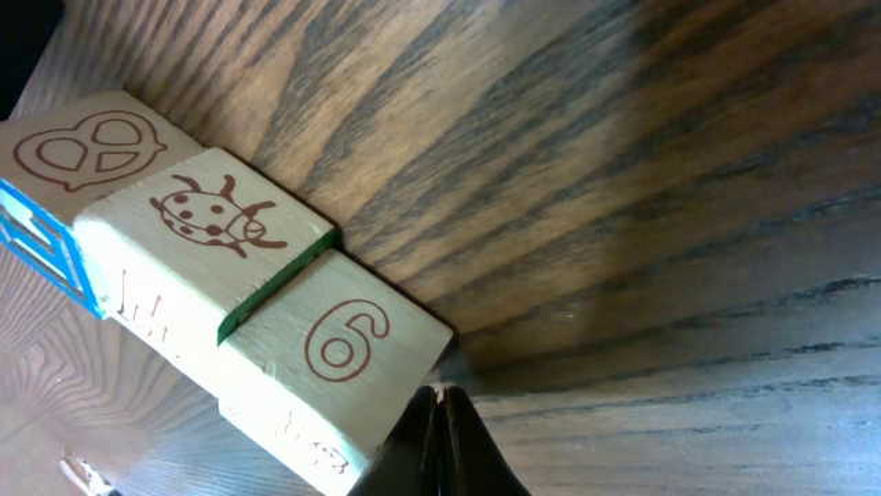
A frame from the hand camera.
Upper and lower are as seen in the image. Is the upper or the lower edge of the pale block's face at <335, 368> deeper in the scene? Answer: Upper
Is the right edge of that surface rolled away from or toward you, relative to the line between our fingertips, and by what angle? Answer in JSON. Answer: {"direction": "away", "degrees": 16}
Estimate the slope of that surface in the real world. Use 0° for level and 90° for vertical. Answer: 85 degrees
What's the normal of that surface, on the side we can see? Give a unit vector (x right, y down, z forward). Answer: [0.29, -0.59, -0.75]
